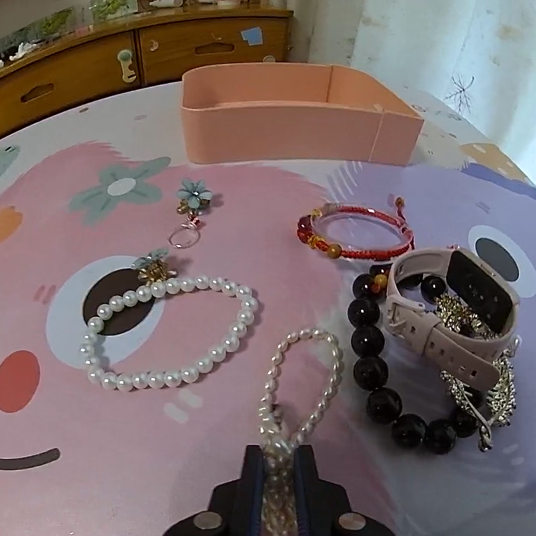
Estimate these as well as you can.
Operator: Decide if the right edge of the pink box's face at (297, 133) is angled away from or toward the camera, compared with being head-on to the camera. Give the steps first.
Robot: Normal (right, down, forward): [0.16, 0.77, -0.62]
Result: away
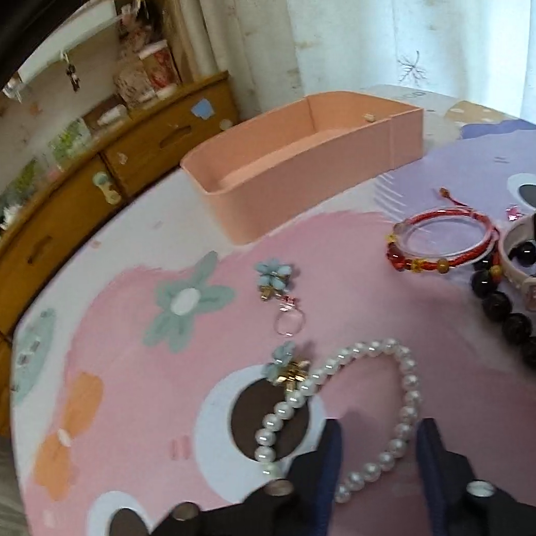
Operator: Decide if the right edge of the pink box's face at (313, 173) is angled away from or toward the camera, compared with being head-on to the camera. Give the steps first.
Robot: Normal (right, down, forward): [0.44, 0.52, -0.73]
Result: away
